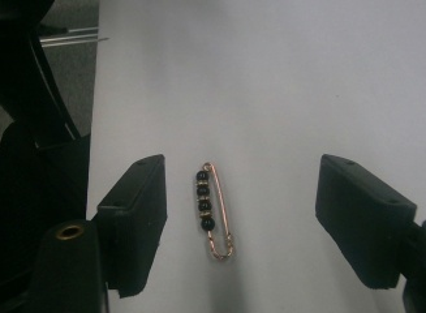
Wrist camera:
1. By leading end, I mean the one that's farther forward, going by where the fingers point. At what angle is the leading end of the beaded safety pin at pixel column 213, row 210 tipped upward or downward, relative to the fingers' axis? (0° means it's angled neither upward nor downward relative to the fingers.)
48 degrees up
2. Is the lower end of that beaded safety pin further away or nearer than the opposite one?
Nearer
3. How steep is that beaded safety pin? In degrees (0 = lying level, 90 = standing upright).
2 degrees
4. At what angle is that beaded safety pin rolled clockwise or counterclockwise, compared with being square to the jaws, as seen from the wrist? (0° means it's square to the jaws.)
15 degrees CCW
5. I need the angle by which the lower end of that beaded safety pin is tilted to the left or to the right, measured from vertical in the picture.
11 degrees right
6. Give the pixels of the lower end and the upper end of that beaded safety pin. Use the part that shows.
column 223, row 259 and column 204, row 163
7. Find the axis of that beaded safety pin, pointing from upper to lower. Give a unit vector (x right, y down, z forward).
(0.19, 0.89, -0.41)
